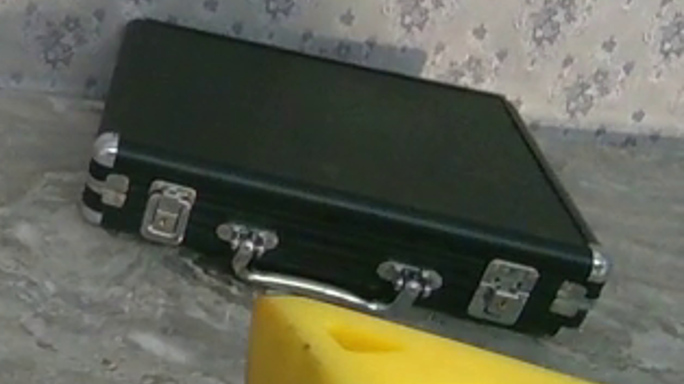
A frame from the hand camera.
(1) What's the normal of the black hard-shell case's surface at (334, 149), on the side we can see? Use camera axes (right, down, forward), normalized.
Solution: (0.30, -0.79, -0.53)
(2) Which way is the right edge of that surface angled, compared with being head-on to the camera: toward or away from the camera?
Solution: away from the camera
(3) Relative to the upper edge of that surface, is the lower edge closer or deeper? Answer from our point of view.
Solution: closer
